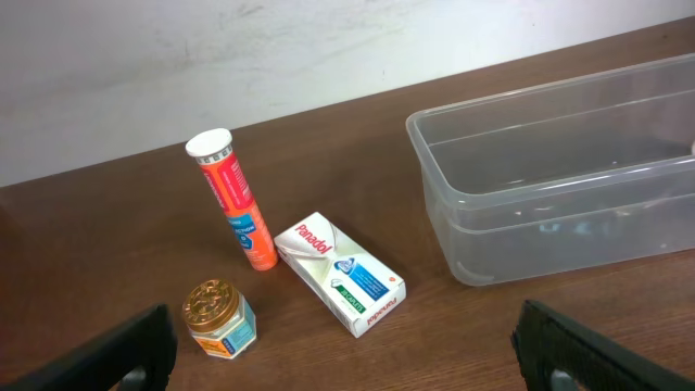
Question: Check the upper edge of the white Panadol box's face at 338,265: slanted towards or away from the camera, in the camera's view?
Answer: Away

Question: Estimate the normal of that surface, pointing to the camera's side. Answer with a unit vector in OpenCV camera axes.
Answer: (-0.17, -0.76, -0.63)

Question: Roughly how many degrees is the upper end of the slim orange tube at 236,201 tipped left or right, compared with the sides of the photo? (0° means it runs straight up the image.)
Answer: 28 degrees left

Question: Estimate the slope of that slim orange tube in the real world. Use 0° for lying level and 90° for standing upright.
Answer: 87 degrees

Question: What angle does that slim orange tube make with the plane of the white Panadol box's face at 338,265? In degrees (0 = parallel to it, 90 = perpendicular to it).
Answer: 88 degrees

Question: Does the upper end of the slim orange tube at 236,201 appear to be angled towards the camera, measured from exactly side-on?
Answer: Yep

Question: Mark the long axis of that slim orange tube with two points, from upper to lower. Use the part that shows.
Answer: 201,133 and 271,267

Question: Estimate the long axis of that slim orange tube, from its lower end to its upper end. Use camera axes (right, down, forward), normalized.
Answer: (-0.18, -0.74, -0.65)

